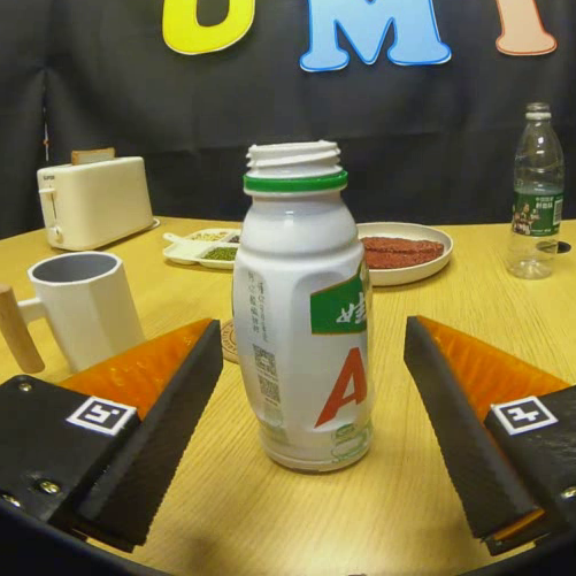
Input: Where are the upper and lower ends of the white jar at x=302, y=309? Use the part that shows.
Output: x=292, y=142 and x=318, y=471
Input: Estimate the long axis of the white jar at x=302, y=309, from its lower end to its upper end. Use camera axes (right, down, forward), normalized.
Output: x=-0.06, y=-0.94, z=-0.34
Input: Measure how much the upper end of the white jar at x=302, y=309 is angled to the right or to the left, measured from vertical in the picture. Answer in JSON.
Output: {"direction": "left", "degrees": 5}
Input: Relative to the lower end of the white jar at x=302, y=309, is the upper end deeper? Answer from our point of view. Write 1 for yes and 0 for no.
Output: 0
